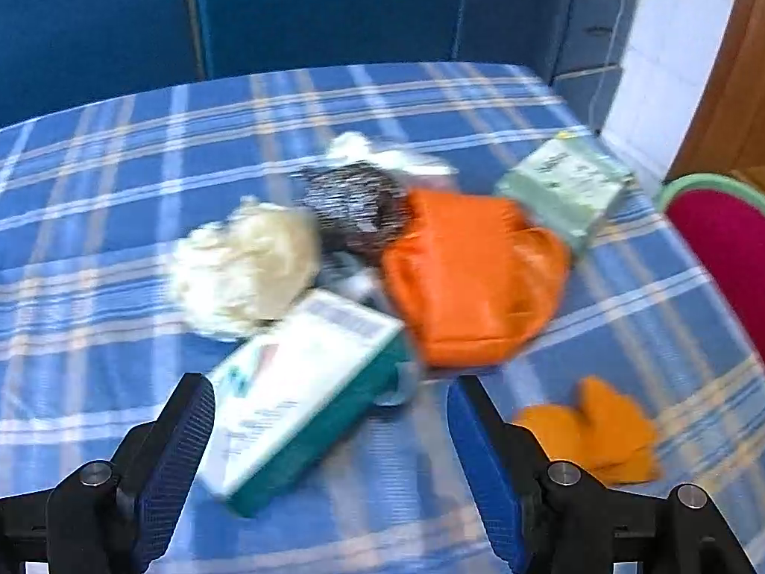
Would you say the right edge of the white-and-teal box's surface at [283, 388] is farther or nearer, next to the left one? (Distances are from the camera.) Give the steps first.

Normal (right, down, forward): x=-0.21, y=-0.76, z=-0.62
Result: Nearer.

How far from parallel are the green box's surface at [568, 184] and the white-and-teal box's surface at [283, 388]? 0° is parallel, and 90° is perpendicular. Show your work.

Normal (right, down, forward): x=0.11, y=-0.62, z=-0.78
Other normal: x=-0.21, y=-0.76, z=-0.62
Result: 22°.

